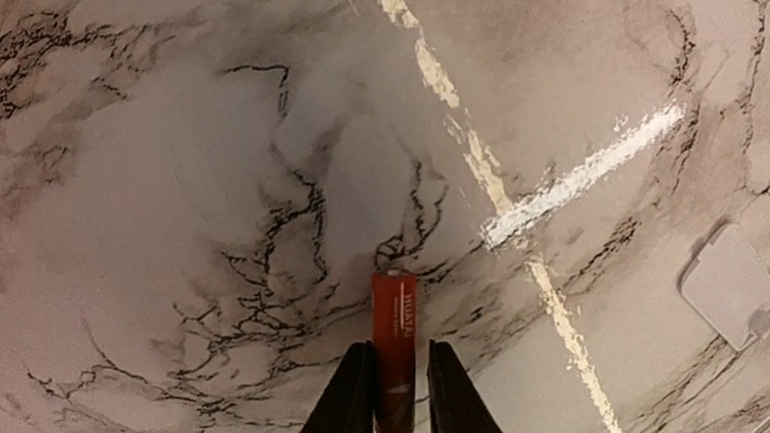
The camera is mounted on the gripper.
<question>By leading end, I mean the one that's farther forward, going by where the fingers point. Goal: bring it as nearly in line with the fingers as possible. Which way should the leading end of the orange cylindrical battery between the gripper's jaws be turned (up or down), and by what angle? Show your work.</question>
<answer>Ends: upper column 393, row 270; lower column 398, row 432
Axis, lower to upper (right, down, forward): (-0.03, -0.99, -0.14)
Fingers: (0.03, -0.56, 0.83)
Result: Turn it down by 64°</answer>
